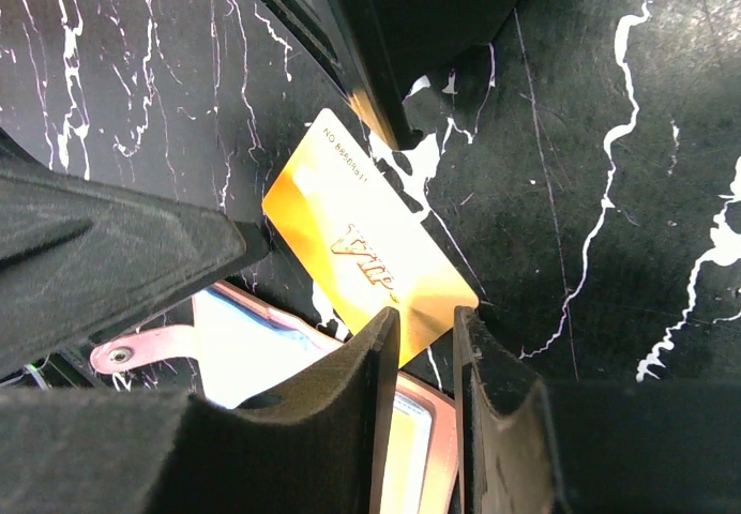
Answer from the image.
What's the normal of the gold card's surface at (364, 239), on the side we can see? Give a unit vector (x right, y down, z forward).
[-0.64, 0.26, -0.72]
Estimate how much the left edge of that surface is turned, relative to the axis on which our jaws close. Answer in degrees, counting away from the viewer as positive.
32
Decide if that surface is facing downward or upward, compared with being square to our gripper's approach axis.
upward
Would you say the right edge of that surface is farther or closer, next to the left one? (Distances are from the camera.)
closer
